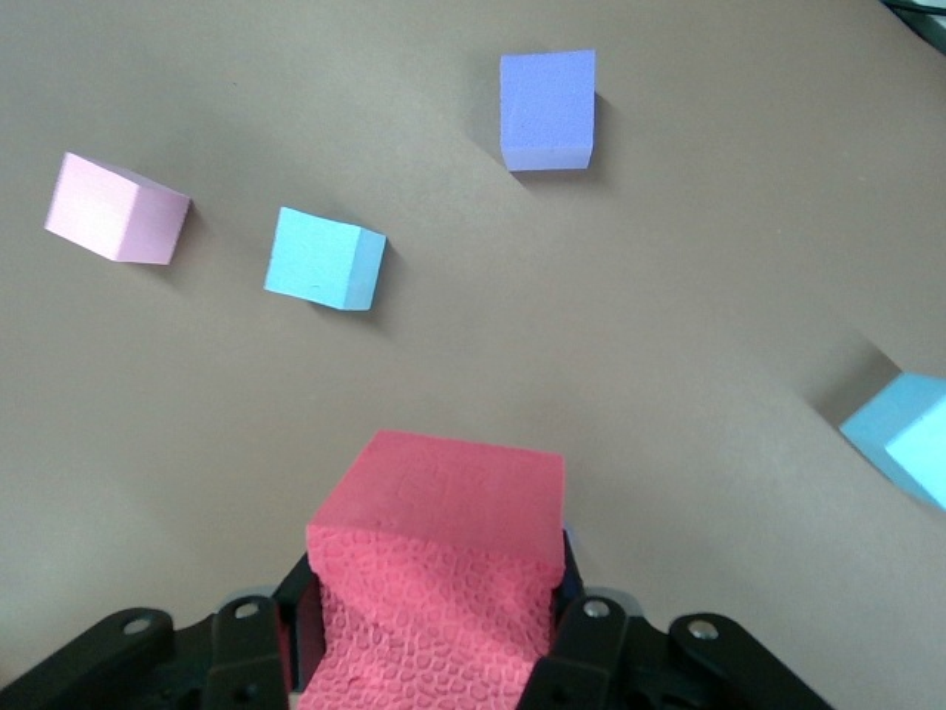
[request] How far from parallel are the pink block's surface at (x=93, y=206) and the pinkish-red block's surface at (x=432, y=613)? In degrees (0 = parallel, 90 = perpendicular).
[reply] 5 degrees
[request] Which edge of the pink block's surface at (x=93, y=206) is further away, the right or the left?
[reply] Left
